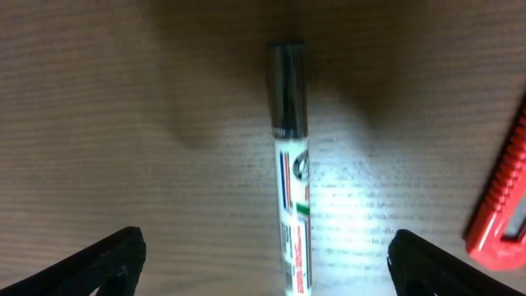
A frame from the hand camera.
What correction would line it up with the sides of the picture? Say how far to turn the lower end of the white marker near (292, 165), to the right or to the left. turn it 3 degrees to the left
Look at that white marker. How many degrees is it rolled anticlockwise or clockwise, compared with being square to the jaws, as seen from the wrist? 6 degrees anticlockwise
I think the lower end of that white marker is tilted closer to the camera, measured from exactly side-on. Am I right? no
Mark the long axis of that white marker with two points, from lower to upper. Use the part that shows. (299, 295) and (284, 43)
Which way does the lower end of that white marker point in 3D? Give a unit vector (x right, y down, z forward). [0.09, 0.94, 0.33]
